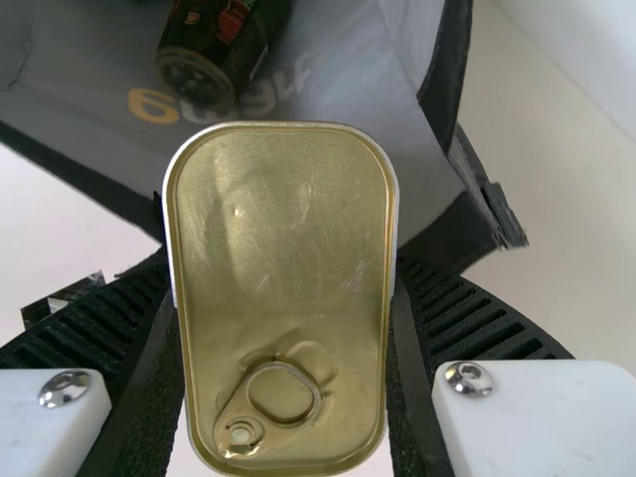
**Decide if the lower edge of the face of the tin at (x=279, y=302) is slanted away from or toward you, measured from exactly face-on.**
away

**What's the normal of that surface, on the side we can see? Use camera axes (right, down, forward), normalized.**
[0.07, 0.14, -0.99]

